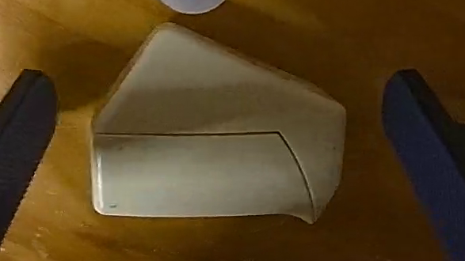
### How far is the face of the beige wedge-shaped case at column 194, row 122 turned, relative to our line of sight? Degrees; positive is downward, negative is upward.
12

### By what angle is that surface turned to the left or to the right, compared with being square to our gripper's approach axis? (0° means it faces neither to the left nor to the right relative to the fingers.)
To the right by 8 degrees

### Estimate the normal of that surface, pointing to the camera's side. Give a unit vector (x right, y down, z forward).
x=0.17, y=0.22, z=-0.96

